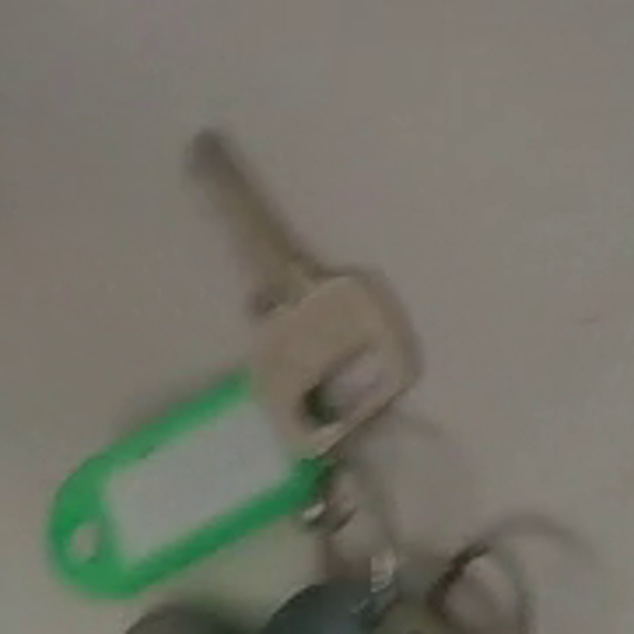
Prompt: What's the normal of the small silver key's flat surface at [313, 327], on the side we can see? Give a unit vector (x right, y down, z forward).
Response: x=-0.60, y=0.00, z=-0.80

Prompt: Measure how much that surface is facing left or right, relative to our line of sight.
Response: 37 degrees left.

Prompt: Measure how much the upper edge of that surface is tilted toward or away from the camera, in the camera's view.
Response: 0 degrees.

